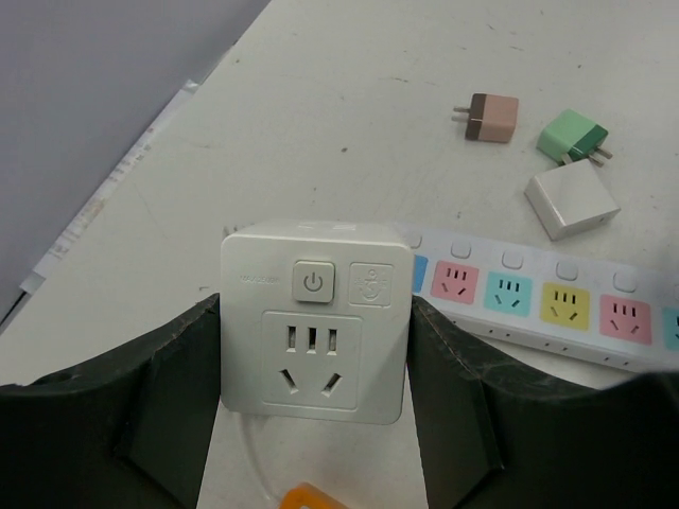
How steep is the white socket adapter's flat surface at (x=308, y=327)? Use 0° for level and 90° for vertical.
29°
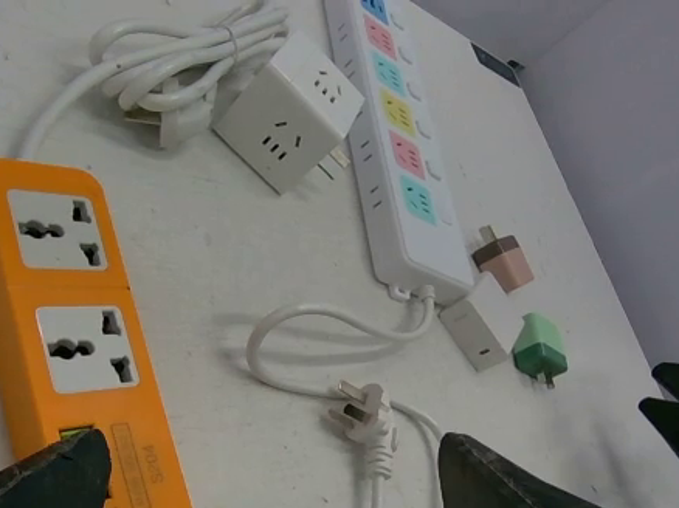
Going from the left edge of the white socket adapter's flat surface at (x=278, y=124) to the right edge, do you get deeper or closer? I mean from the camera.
Closer
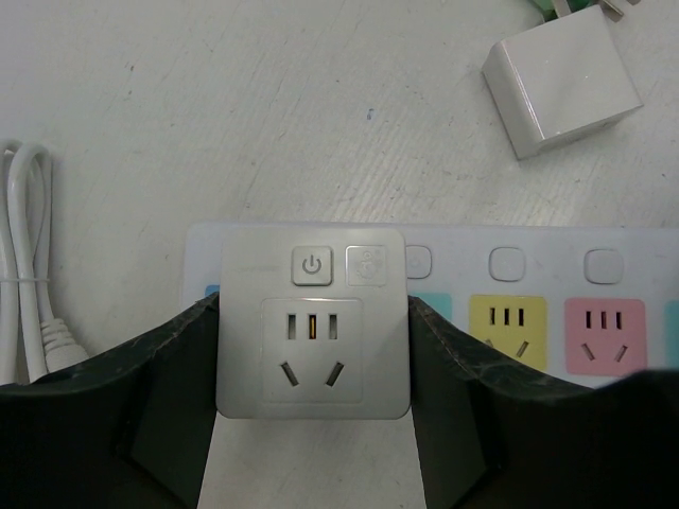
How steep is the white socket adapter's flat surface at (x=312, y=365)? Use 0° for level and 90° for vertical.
9°
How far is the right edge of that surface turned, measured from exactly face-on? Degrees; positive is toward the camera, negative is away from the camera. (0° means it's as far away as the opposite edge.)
3
